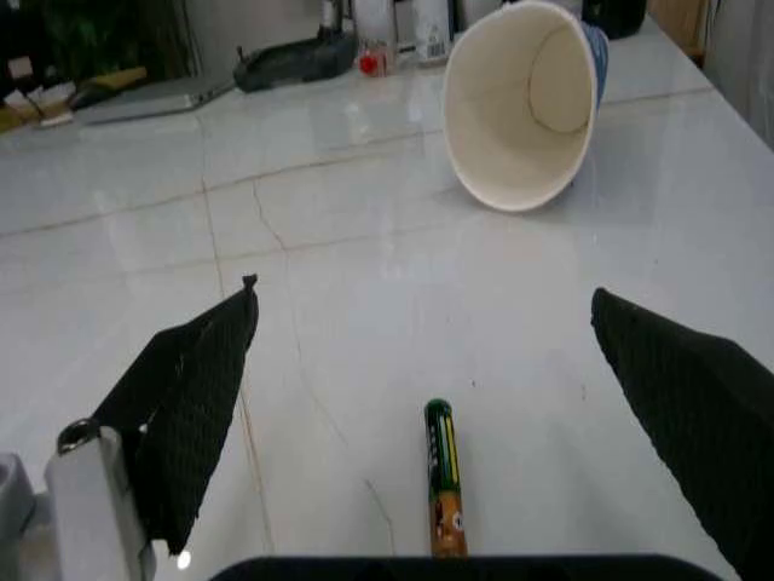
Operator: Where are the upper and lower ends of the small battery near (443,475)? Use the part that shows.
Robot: (436,399) and (451,557)
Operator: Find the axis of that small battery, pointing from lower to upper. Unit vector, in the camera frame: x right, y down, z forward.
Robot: x=0.00, y=-0.61, z=0.79
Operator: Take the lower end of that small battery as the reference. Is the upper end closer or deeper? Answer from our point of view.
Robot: deeper
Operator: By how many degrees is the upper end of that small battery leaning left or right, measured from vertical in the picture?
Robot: 5 degrees left
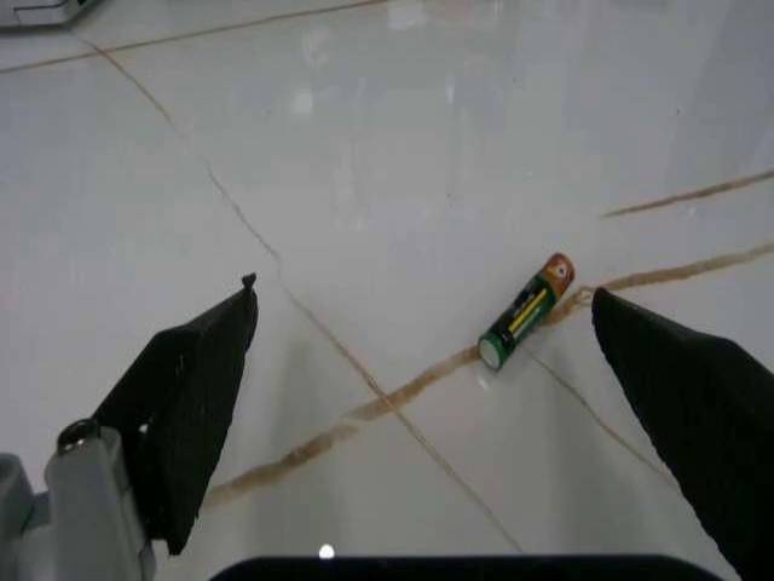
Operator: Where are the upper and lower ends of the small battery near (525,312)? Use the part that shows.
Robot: (570,262) and (482,360)
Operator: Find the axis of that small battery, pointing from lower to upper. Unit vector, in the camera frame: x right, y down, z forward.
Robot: x=0.76, y=-0.50, z=0.41
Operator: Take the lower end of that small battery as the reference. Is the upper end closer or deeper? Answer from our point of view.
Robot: deeper
